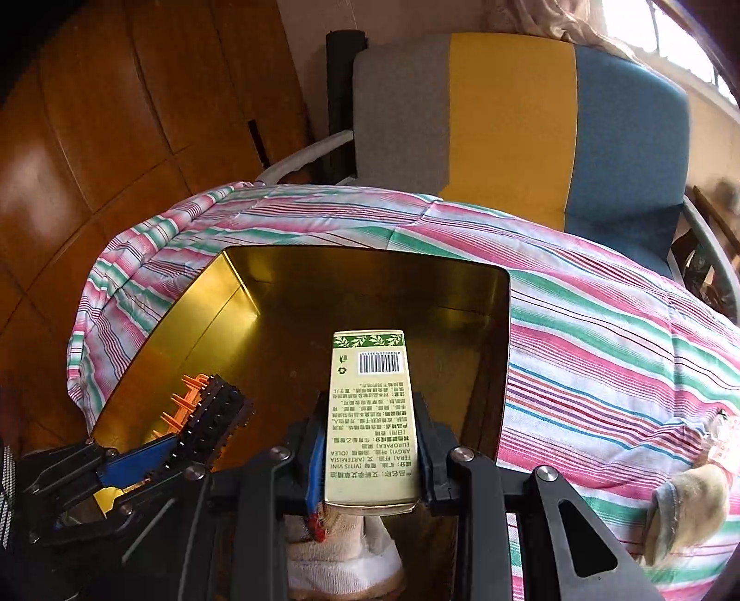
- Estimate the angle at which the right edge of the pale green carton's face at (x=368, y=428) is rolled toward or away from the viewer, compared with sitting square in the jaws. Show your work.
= Normal (right, down, forward): [-0.05, -0.75, -0.66]
Line between the fingertips: [1.00, 0.00, 0.01]
Result: Toward by 3°
